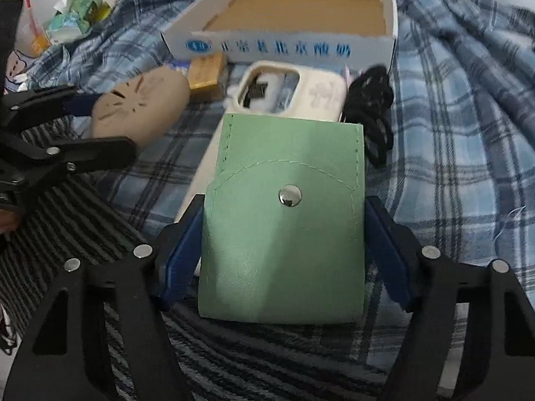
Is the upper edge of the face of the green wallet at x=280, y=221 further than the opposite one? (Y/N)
Y
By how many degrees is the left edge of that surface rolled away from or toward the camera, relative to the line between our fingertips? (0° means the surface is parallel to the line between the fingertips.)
Toward by 2 degrees
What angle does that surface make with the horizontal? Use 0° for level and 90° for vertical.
16 degrees
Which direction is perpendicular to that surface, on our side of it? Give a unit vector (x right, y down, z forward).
x=-0.03, y=-0.22, z=-0.98
